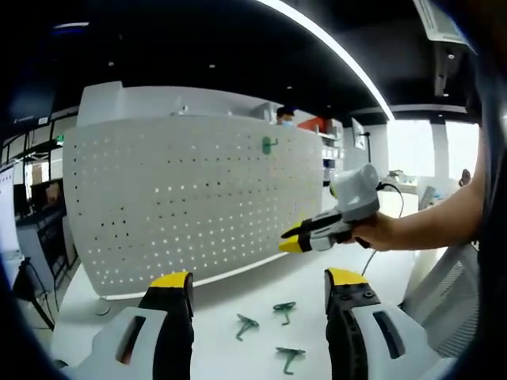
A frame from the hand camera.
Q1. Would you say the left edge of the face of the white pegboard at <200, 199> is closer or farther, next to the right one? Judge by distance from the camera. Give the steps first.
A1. Normal (right, down, forward): [0.54, 0.10, -0.84]
Result: Closer.

